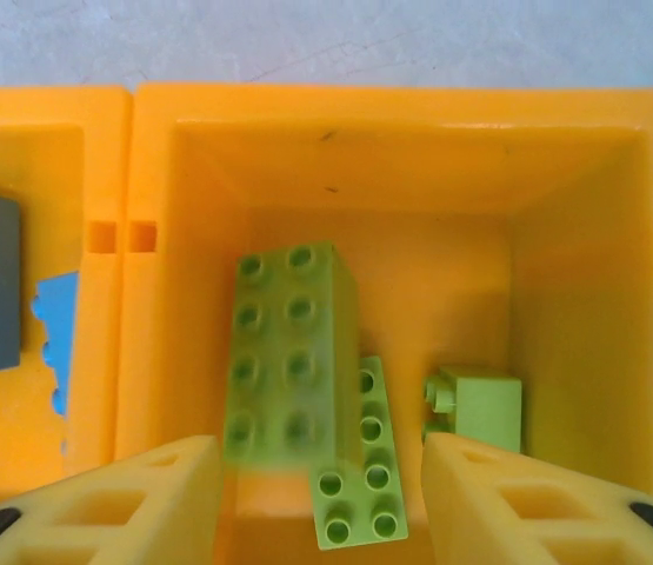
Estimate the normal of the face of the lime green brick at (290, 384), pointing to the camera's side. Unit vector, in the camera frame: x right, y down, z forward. [-0.17, -0.25, -0.95]
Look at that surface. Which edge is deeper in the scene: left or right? left
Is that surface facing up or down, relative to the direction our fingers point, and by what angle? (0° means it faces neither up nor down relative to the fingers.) 41° up
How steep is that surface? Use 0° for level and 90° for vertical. 13°
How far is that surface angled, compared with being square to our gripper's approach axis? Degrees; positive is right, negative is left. -14
